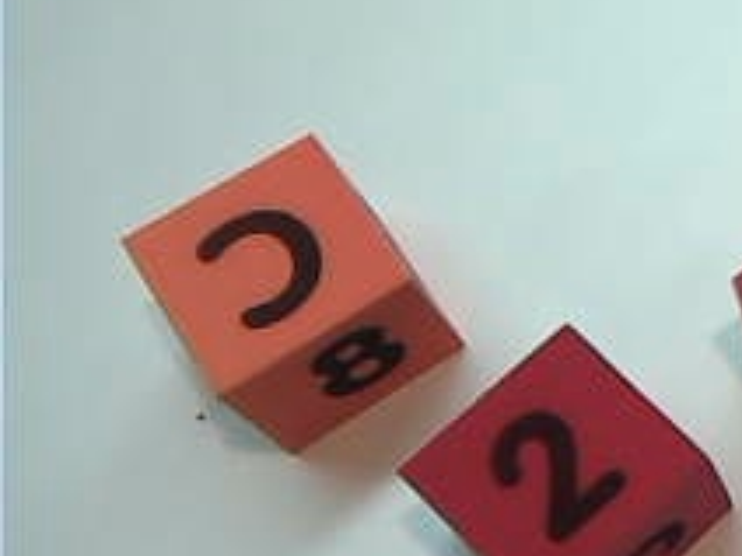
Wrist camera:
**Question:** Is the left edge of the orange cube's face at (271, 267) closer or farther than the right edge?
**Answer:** Farther.

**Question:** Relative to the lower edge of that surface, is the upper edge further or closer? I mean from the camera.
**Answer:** Further.

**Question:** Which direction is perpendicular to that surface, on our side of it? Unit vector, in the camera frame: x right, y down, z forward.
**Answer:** [-0.28, -0.36, -0.89]

